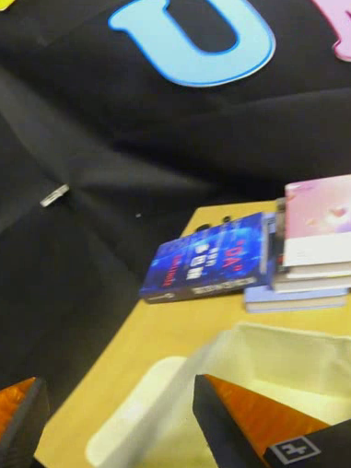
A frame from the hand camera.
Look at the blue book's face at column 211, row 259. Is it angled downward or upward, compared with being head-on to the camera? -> Upward
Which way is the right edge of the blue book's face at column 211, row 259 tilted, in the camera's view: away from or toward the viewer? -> Toward the viewer
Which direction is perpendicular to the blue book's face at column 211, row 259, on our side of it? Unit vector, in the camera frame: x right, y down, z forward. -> x=-0.55, y=-0.71, z=-0.45
